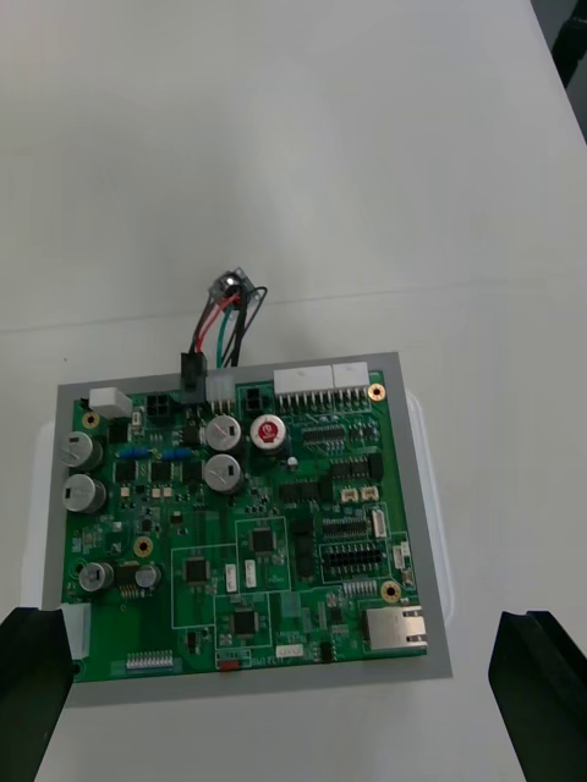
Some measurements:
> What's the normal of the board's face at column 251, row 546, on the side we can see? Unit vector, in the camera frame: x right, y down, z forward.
(-0.05, -0.32, -0.95)
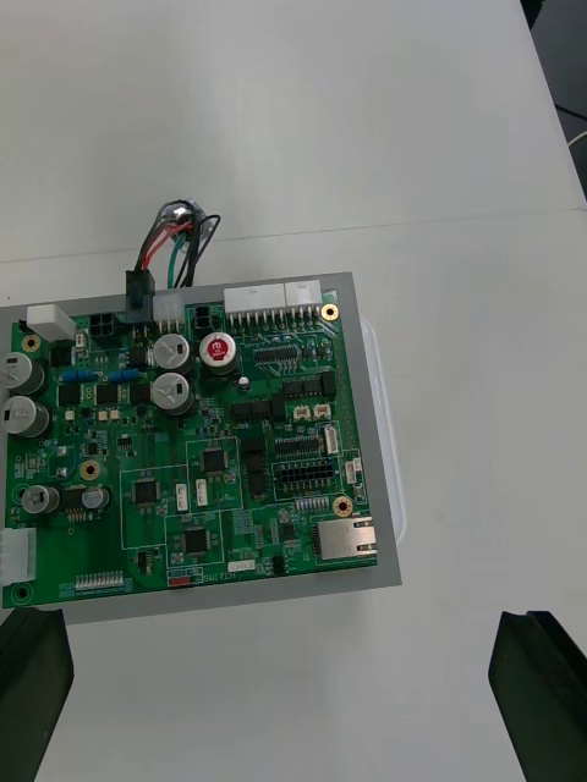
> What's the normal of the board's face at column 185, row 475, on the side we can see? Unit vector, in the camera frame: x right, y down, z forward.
(0.02, -0.24, -0.97)
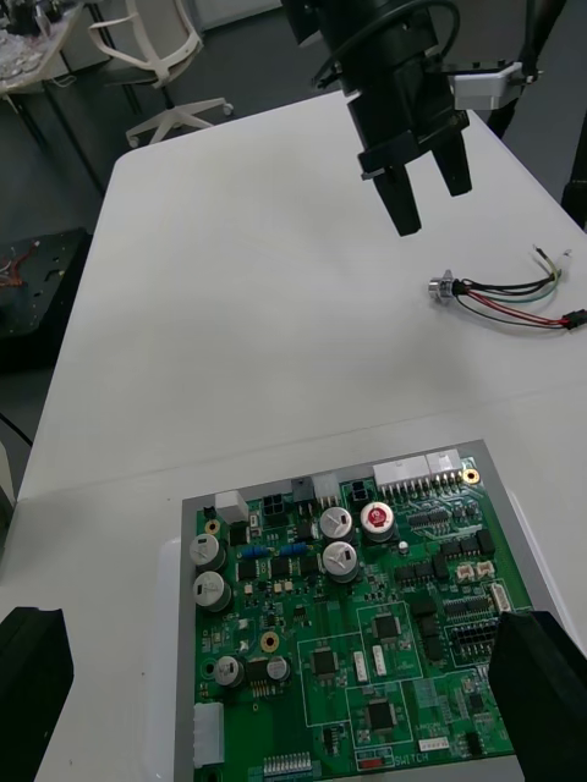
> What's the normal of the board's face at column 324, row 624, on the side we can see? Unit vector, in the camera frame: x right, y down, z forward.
(-0.21, -0.59, -0.78)
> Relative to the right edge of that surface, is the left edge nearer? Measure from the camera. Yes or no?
No.
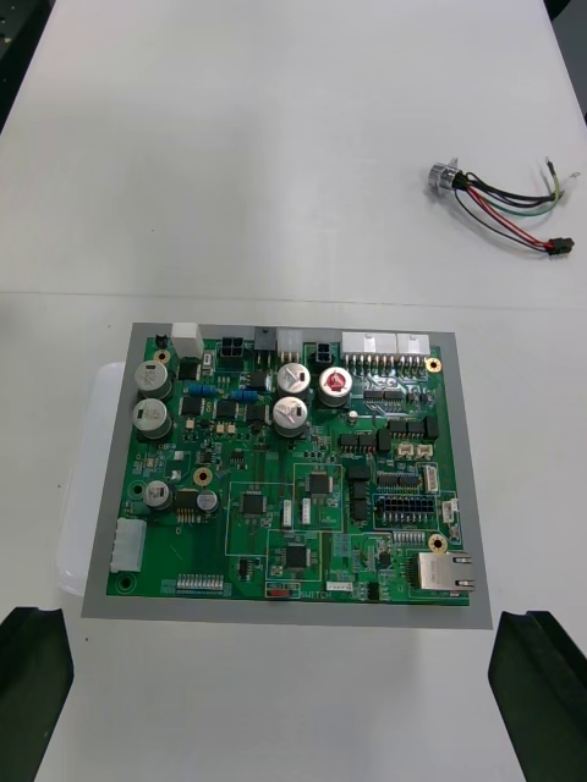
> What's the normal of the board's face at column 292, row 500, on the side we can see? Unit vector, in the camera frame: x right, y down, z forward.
(0.02, -0.40, -0.92)
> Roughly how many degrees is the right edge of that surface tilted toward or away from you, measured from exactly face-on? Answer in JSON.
{"direction": "away", "degrees": 1}
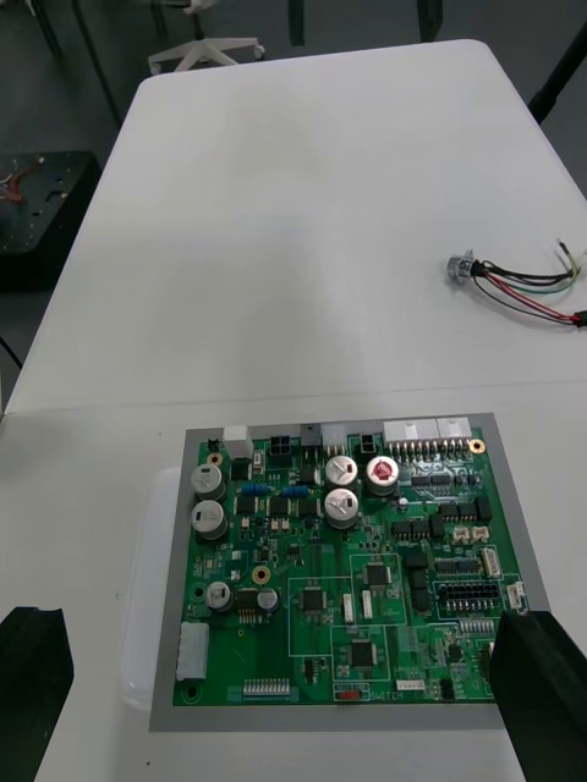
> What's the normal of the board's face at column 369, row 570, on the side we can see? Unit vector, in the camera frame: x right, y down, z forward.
(-0.10, -0.56, -0.82)
